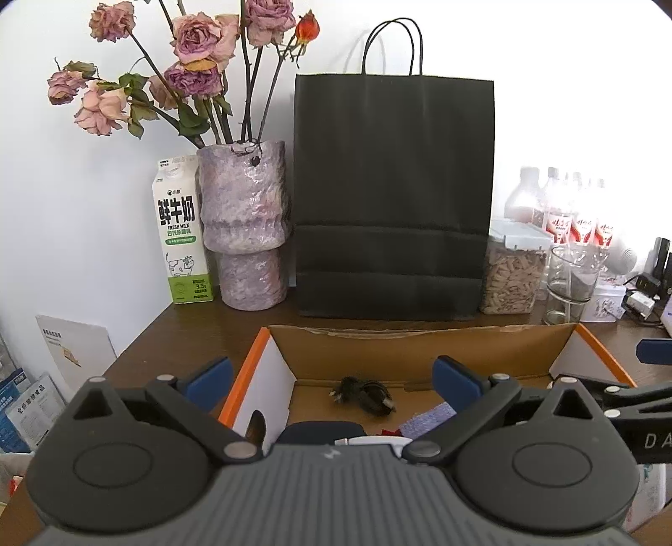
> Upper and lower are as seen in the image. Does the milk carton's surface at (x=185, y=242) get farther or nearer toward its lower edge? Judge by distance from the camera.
Farther.
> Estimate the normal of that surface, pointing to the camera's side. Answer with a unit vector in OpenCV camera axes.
[0.17, 0.36, -0.92]
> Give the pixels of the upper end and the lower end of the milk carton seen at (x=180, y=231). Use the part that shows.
(x=171, y=157) and (x=194, y=303)
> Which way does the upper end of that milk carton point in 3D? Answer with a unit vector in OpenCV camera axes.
[-0.04, -0.93, -0.36]
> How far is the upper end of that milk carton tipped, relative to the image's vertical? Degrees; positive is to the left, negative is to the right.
9
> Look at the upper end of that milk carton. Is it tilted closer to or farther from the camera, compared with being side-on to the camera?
Closer to the camera.
